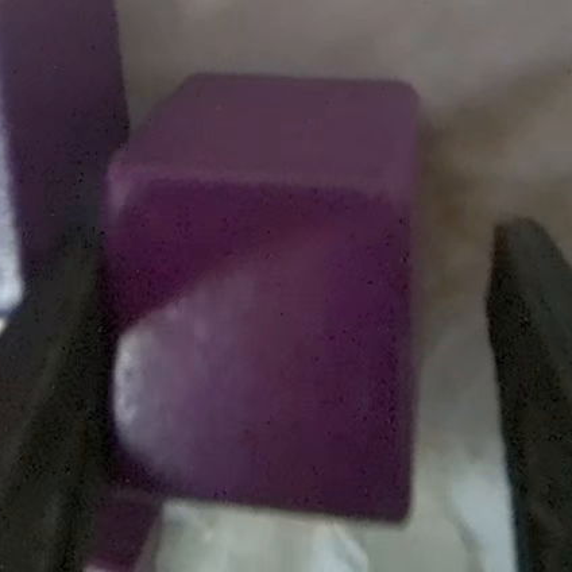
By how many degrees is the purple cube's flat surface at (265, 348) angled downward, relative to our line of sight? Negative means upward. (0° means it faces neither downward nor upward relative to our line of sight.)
29

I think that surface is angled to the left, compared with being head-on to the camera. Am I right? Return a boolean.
true

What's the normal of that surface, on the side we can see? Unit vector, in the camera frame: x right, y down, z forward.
[-0.19, 0.43, -0.88]

